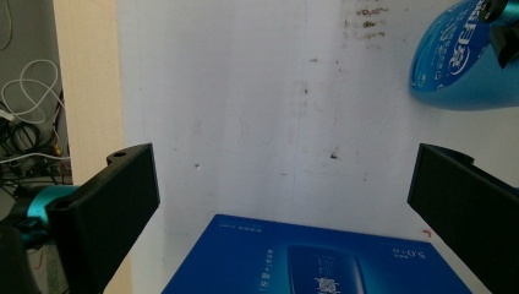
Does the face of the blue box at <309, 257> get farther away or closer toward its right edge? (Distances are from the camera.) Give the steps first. Normal (right, down, forward): (0.08, -0.97, -0.21)
Result: Farther away
